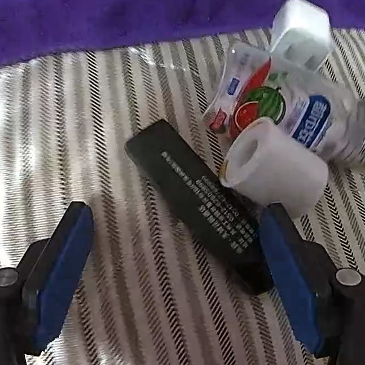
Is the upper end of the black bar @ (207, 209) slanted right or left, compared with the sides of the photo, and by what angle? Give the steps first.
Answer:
Ends: upper (143, 127); lower (272, 288)
Result: left by 39°
